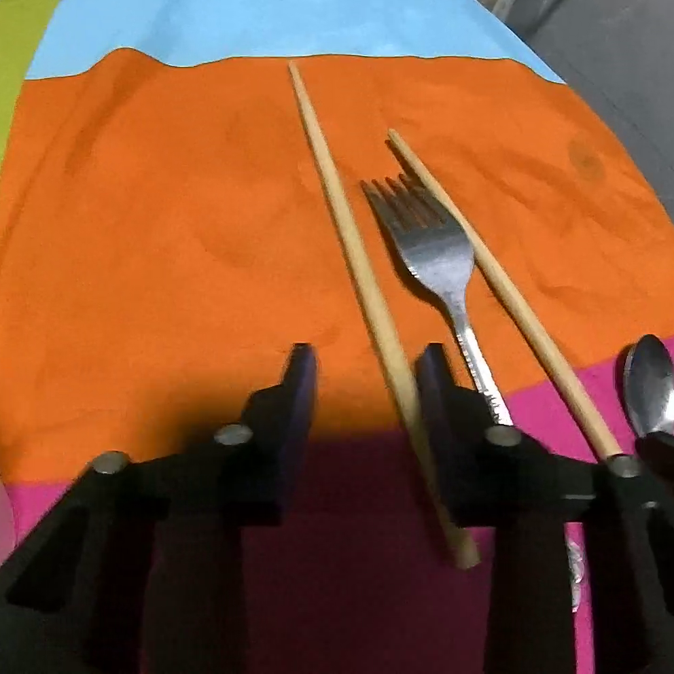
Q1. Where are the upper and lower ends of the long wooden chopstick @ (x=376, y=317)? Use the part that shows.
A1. (x=291, y=60) and (x=463, y=569)

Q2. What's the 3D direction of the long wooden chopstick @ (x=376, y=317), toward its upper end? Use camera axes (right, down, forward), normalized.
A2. (-0.26, -0.91, 0.33)

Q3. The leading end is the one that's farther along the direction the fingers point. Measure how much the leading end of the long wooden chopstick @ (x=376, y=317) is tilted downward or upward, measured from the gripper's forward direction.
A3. up by 43°

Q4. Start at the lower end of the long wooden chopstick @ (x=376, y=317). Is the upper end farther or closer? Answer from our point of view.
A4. farther

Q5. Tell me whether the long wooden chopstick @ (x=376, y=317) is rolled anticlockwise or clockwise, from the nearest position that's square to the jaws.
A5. anticlockwise

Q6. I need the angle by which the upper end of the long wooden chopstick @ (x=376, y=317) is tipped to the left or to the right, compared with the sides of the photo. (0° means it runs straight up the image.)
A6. left by 19°

